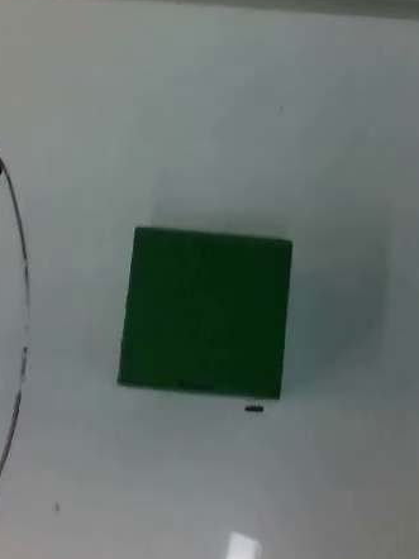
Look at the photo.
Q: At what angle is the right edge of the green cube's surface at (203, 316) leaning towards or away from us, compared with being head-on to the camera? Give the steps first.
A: Normal (right, down, forward): (-0.05, -0.19, -0.98)
Result: towards by 3 degrees
